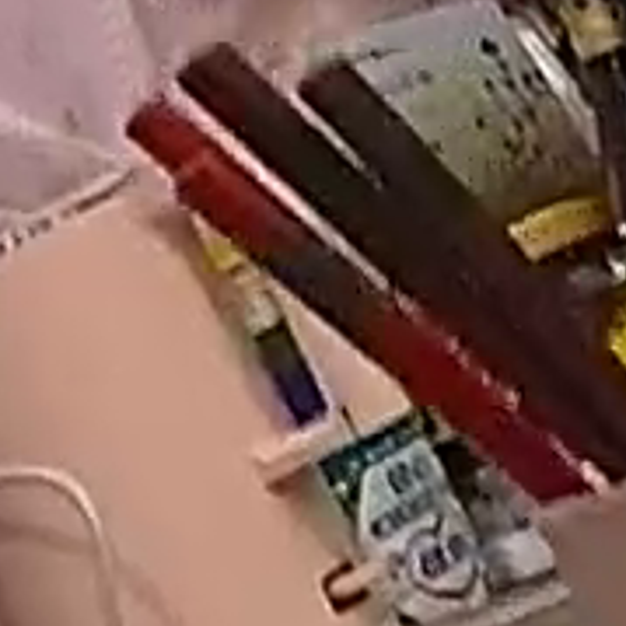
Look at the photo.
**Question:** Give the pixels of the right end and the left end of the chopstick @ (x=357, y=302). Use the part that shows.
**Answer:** (x=585, y=495) and (x=129, y=119)

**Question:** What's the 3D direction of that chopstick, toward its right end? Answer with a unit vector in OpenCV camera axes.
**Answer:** (0.75, 0.65, 0.05)

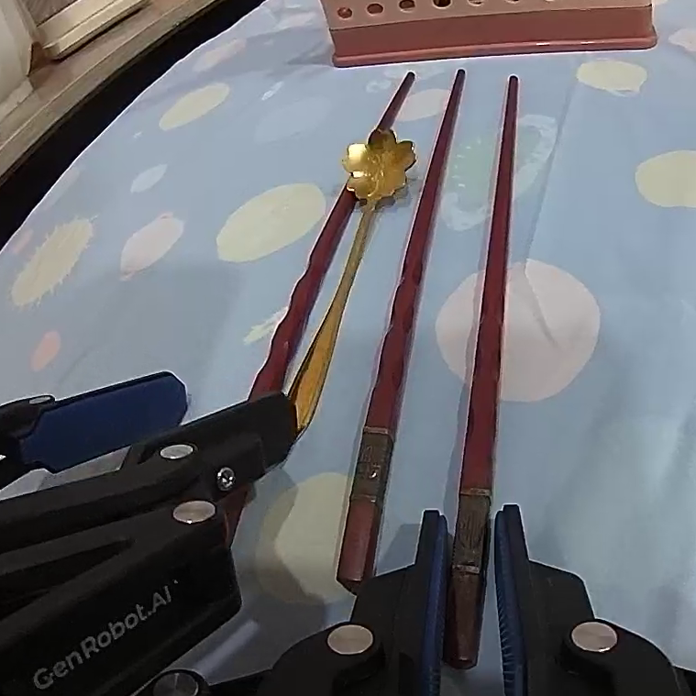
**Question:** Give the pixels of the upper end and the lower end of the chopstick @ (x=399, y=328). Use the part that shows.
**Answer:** (x=462, y=69) and (x=350, y=590)

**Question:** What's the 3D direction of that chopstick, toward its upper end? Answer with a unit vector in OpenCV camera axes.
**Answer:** (0.21, -0.79, 0.57)

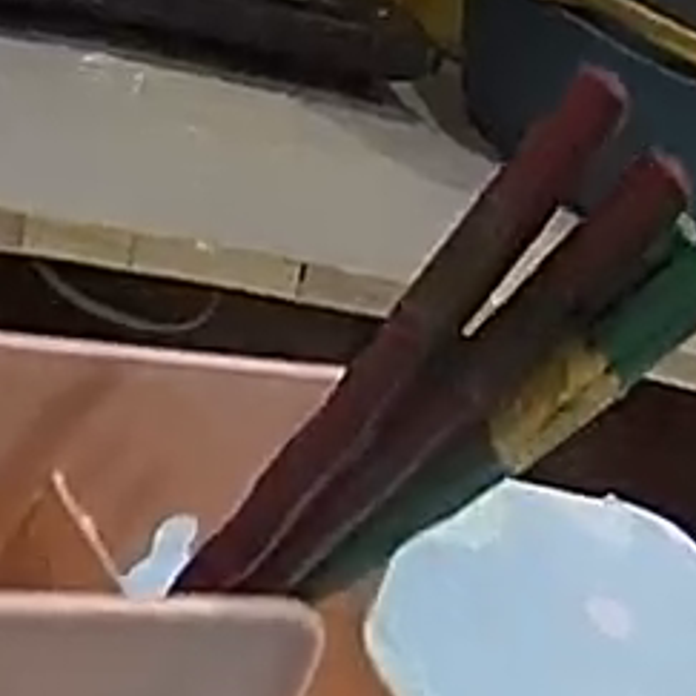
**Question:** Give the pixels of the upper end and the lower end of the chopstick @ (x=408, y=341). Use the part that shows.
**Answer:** (x=612, y=79) and (x=189, y=595)

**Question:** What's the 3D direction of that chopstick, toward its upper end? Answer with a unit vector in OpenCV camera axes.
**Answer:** (0.64, -0.73, -0.24)

